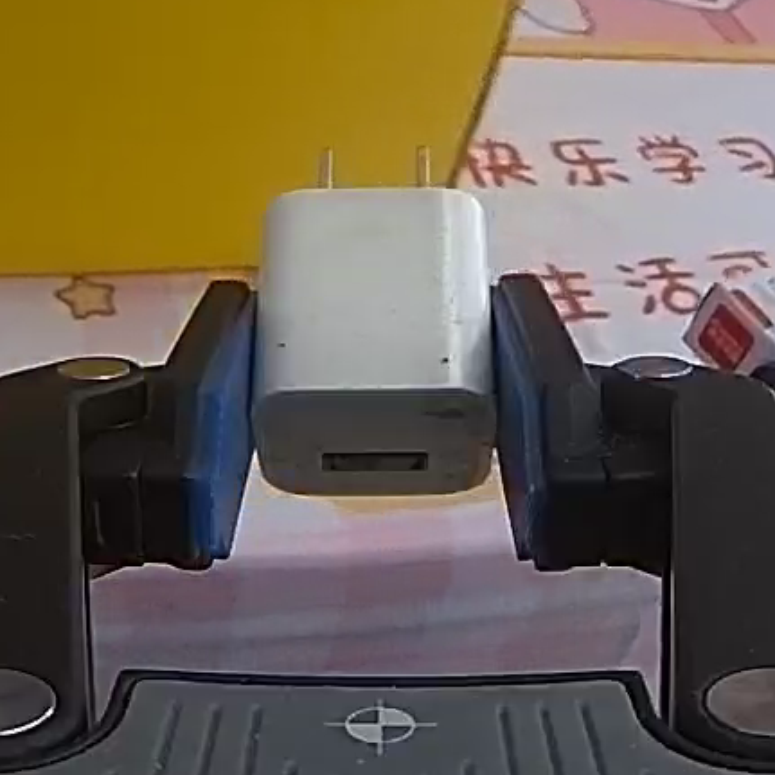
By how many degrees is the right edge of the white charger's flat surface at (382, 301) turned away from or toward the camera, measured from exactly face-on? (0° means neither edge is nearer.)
3° toward.
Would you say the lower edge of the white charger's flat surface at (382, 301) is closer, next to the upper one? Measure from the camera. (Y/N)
Y
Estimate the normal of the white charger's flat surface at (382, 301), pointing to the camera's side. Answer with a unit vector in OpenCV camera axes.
x=-0.04, y=-0.53, z=-0.84
